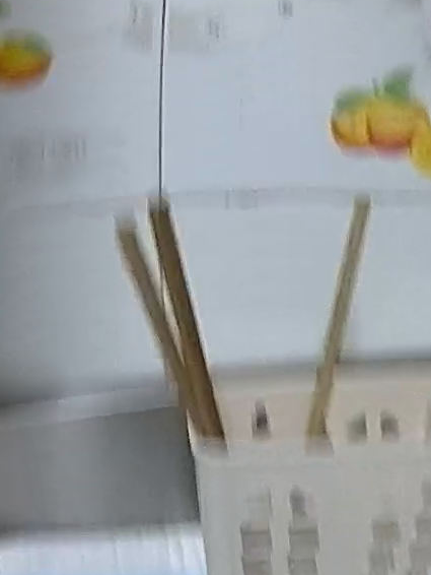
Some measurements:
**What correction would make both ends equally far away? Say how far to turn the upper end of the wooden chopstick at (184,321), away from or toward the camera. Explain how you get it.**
Ends: upper (156,199); lower (216,444)
Axis, lower to upper (right, down, forward): x=-0.19, y=-0.88, z=-0.43
Result: turn it 29 degrees away from the camera

